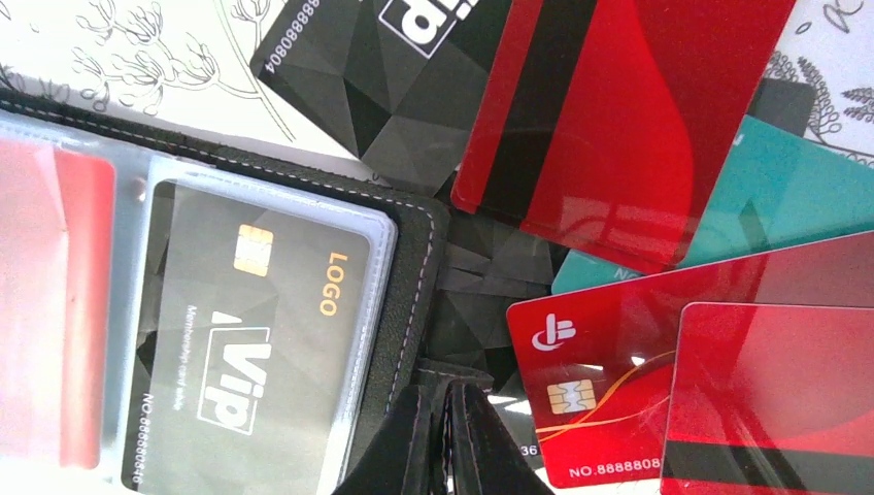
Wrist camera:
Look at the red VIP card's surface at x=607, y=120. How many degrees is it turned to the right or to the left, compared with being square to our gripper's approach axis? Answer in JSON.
{"direction": "left", "degrees": 5}

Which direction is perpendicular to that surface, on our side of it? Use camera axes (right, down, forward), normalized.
(-0.12, 0.16, -0.98)

